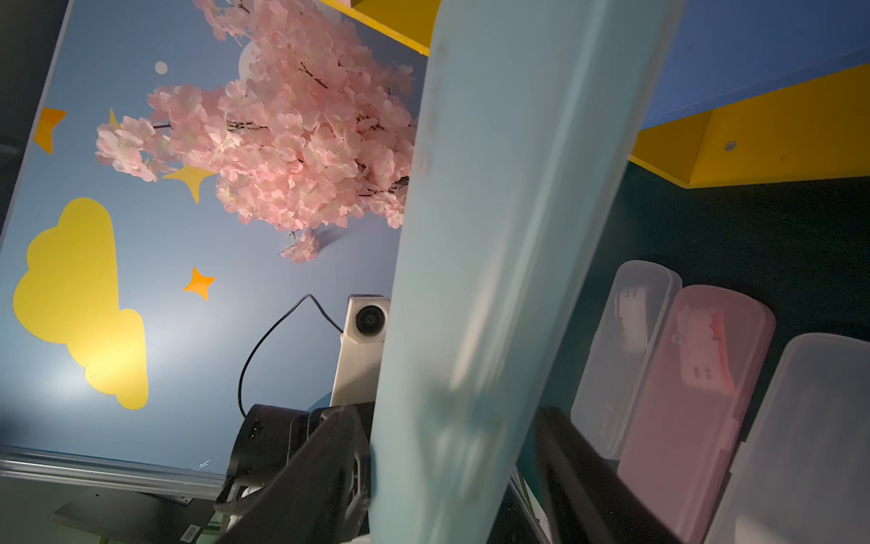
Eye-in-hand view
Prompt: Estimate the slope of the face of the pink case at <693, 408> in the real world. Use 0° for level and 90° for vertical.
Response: 2°

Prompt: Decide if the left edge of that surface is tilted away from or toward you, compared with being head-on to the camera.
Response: Away from me

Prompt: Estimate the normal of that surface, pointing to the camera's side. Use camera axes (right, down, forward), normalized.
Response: [-0.91, -0.28, -0.30]

